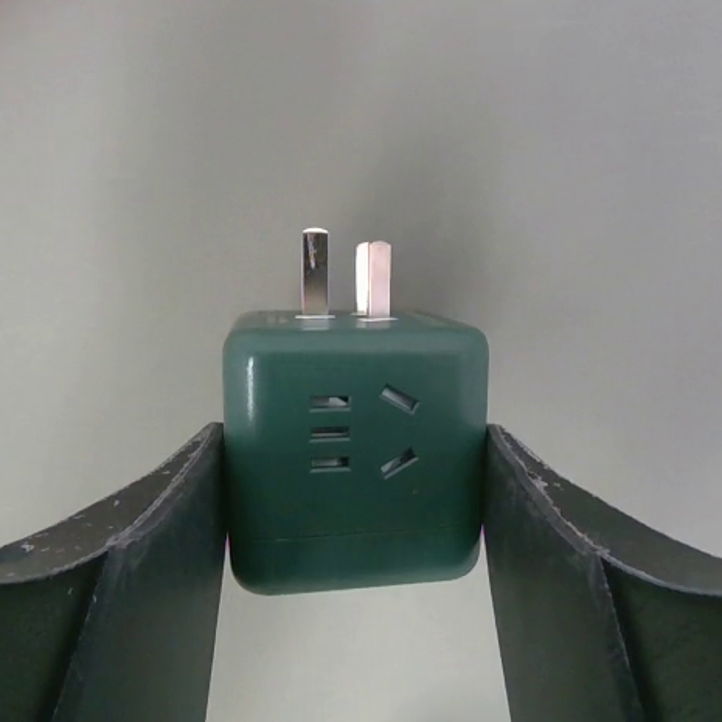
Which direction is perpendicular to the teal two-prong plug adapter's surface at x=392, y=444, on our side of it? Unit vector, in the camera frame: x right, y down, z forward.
x=0.13, y=0.12, z=-0.98
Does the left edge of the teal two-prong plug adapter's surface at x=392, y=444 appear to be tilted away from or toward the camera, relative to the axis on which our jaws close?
Toward the camera.
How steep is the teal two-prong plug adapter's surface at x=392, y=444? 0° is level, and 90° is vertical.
9°.
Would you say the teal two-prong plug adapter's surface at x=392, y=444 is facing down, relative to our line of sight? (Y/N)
Y
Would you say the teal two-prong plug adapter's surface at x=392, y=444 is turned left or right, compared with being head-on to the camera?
Right.
